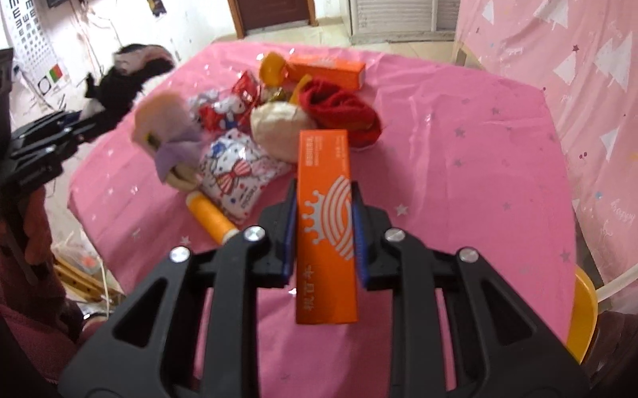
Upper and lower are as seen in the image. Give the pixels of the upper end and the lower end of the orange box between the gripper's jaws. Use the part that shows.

(x=324, y=129) and (x=326, y=325)

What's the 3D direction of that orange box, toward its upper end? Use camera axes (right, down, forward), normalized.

[0.01, -0.94, 0.35]

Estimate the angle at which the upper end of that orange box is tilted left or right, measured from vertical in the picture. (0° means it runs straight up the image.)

0°

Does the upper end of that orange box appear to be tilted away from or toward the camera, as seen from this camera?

away

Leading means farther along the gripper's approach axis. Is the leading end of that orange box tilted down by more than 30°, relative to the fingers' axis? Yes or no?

no

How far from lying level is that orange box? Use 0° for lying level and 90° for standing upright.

10°

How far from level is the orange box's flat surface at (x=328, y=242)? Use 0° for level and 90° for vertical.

11°

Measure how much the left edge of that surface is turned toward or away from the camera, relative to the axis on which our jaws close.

2° away

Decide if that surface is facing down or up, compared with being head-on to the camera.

up

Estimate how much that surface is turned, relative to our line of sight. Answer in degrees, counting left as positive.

1

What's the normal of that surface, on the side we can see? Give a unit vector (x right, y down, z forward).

[-0.06, -0.35, -0.94]

